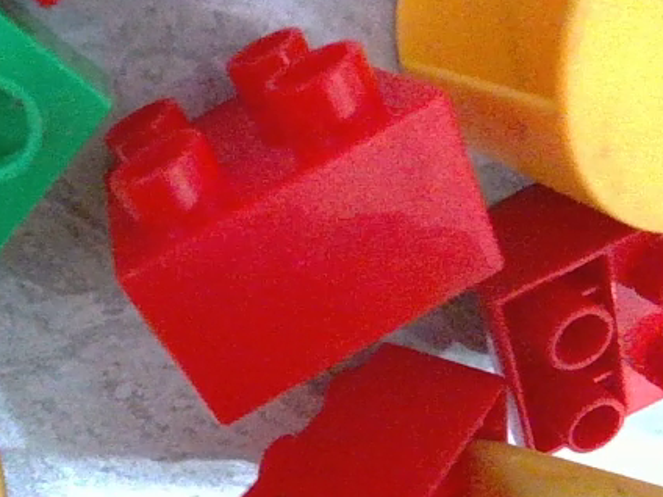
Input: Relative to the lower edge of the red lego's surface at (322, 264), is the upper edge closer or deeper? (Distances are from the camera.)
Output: closer
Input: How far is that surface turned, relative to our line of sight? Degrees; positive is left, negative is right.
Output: -21
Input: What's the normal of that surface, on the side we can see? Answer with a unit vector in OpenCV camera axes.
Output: x=0.34, y=0.37, z=-0.87
